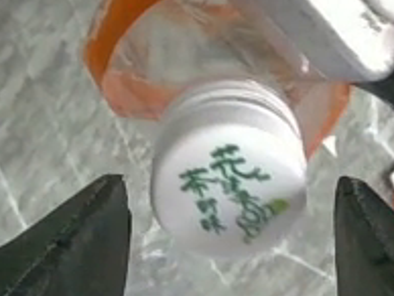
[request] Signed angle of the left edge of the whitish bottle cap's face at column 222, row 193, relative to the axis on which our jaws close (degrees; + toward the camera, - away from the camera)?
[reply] 4
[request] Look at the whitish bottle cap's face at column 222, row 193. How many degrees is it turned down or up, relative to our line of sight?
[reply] Down by 29 degrees
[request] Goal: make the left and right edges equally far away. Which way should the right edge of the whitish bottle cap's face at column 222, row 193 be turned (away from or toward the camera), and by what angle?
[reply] Turn it toward the camera by 1 degree
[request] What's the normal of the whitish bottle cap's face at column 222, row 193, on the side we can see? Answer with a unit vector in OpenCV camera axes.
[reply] [-0.01, 0.44, -0.90]
